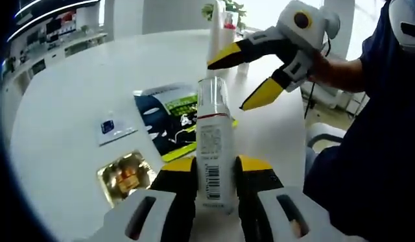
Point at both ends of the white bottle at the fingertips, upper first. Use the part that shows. (211, 77) and (217, 213)
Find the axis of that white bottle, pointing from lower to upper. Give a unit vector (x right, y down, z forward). x=-0.02, y=-0.94, z=0.33
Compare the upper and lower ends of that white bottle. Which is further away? upper
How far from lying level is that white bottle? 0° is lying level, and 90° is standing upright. 28 degrees
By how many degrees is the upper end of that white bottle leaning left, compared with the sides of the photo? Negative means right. 3
